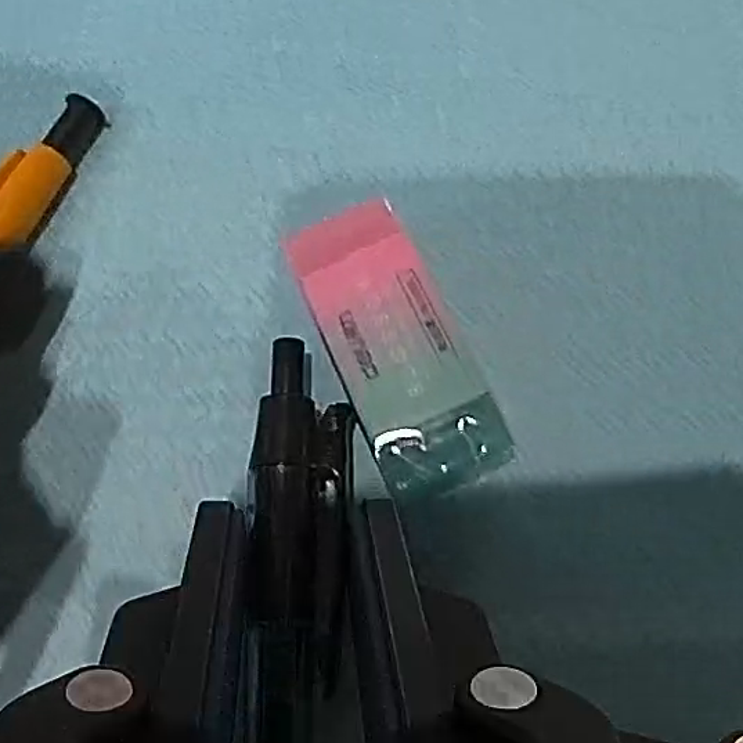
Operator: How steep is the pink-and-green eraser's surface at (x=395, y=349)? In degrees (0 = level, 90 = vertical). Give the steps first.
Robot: Normal (right, down, forward): (-0.08, -0.29, -0.95)
Up: (-0.09, -0.33, -0.94)
Result: 2 degrees
